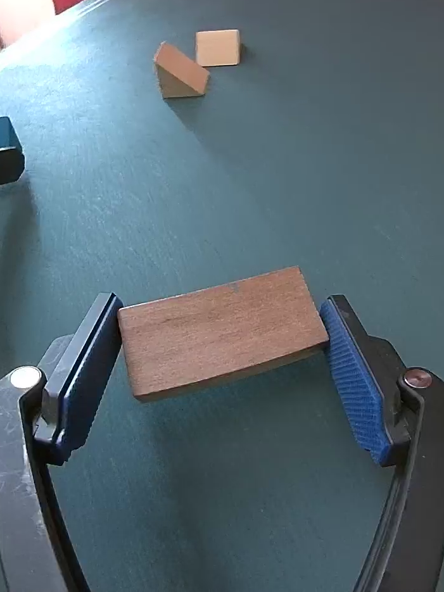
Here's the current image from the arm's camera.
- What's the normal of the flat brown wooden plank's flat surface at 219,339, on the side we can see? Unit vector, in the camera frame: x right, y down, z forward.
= (0.00, -0.45, -0.89)
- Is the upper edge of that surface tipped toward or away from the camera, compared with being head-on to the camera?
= away
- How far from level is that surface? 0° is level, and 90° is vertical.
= 6 deg
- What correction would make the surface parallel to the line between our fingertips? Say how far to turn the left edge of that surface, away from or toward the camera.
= turn it 1 deg toward the camera
